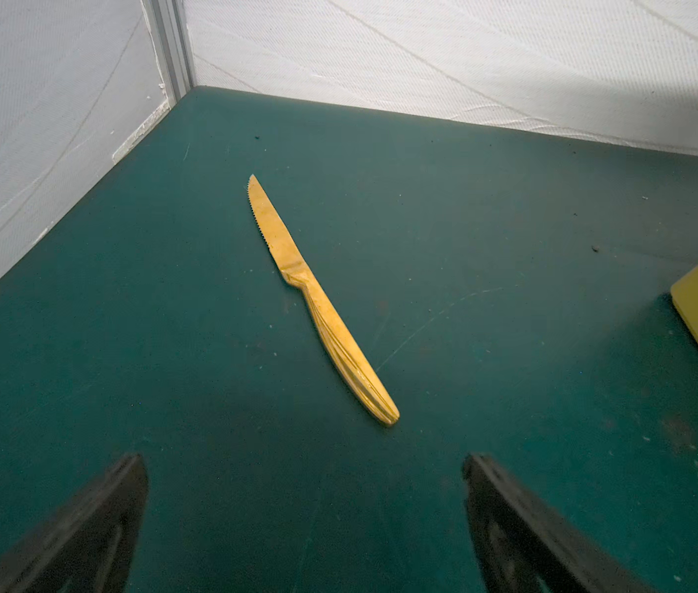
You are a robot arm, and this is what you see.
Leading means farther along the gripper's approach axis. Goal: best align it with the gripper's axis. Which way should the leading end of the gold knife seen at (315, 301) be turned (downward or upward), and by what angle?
turn it 24° down
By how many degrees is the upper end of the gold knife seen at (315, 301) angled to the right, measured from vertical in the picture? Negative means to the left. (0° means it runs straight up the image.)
-31
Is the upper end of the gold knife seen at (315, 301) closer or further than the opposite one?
further
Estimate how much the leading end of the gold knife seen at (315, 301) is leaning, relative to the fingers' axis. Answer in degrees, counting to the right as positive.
-28
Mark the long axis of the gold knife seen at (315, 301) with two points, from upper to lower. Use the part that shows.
(244, 180) and (390, 426)
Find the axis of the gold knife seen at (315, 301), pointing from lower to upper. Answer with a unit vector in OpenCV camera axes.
[-0.51, -0.70, 0.50]
